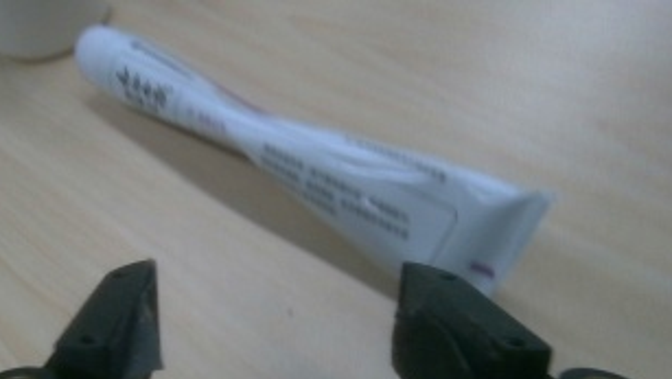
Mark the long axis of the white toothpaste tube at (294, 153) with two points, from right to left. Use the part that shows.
(510, 268) and (78, 39)

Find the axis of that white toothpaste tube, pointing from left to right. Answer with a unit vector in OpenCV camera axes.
(0.82, 0.46, -0.33)

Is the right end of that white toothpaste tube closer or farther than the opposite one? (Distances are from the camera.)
Closer.

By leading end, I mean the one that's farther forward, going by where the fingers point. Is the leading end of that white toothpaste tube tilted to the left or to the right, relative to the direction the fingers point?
To the left.

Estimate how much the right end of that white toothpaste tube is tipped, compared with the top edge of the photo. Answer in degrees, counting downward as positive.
28

